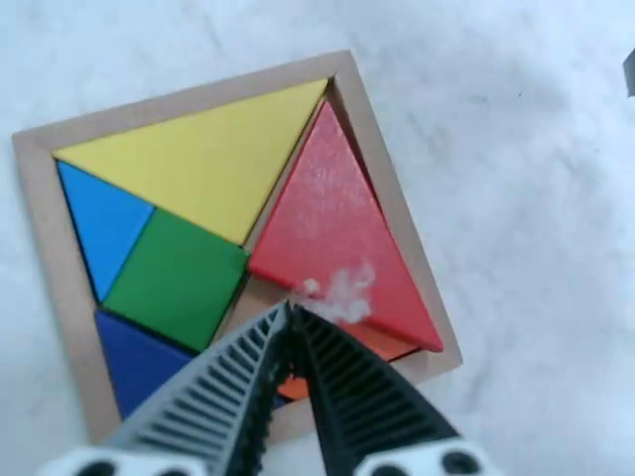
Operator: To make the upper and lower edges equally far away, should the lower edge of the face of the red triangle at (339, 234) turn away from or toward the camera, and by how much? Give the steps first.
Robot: Normal (right, down, forward): x=0.15, y=-0.24, z=-0.96
Result: turn it away from the camera by 15 deg
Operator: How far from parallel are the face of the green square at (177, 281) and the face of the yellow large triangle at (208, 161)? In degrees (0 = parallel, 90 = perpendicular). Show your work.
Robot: Normal (right, down, forward): x=0.11, y=-0.16, z=-0.98
Other normal: x=0.11, y=-0.15, z=-0.98
Result: 1 deg
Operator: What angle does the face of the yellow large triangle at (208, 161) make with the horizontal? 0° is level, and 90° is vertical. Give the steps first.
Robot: Normal (right, down, forward): x=0.11, y=-0.15, z=-0.98
Up: x=0.11, y=-0.16, z=-0.98
Result: 1 deg
